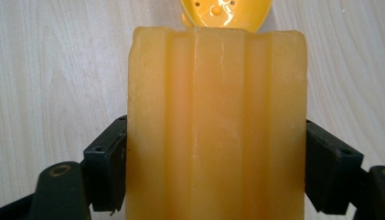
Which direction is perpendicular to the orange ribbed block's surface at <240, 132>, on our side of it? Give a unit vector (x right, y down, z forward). x=0.08, y=0.02, z=-1.00
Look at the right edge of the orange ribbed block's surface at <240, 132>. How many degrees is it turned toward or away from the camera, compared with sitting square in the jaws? 4 degrees away
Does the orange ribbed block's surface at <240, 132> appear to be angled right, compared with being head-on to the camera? yes
